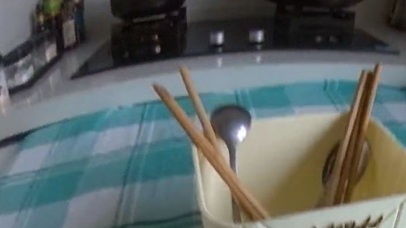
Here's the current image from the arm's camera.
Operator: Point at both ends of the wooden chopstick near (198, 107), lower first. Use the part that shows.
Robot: (217, 149) and (181, 65)
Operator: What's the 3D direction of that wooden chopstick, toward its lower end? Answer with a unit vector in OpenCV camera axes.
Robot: (0.41, 0.87, -0.29)
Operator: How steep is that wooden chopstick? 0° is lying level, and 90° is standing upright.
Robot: 44°
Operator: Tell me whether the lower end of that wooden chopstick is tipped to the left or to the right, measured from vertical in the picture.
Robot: Right
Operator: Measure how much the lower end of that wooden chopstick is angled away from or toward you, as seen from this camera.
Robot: Toward by 18°
